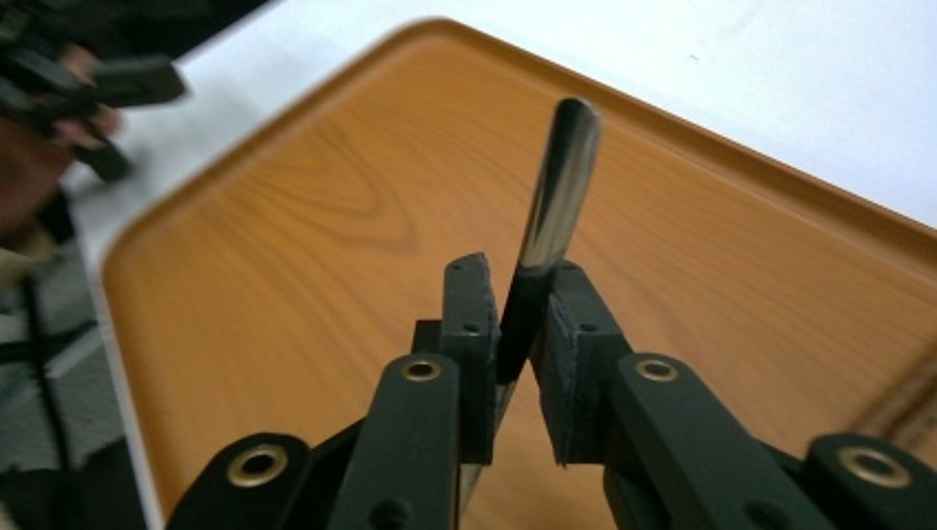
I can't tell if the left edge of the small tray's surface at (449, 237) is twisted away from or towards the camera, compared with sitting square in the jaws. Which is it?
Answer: Away from the camera.
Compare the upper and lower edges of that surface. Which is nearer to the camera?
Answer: The lower edge.
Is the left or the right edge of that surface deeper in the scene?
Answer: The left edge.
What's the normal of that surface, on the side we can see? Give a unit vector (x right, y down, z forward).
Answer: [-0.28, -0.54, -0.80]
